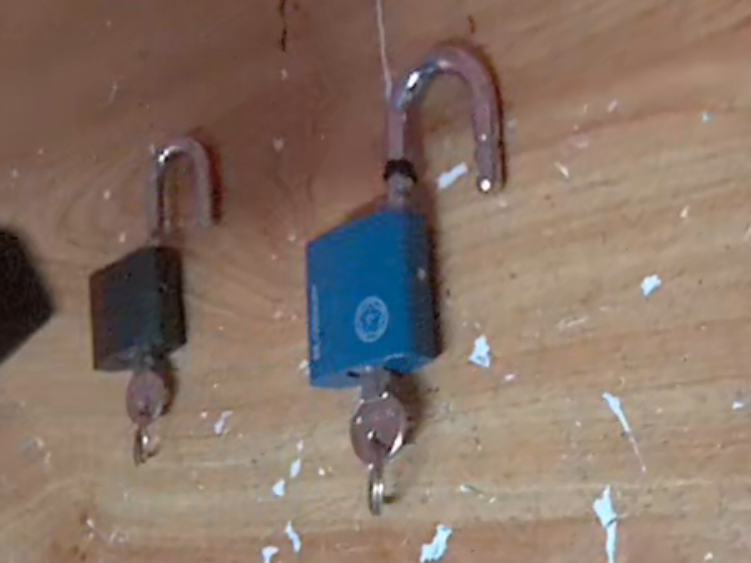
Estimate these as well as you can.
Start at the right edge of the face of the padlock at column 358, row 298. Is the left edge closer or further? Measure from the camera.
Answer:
Further.
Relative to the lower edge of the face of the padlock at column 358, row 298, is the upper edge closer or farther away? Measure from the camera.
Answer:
Farther away.
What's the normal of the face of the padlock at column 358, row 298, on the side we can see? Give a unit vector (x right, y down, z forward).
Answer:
[-0.69, -0.22, -0.69]
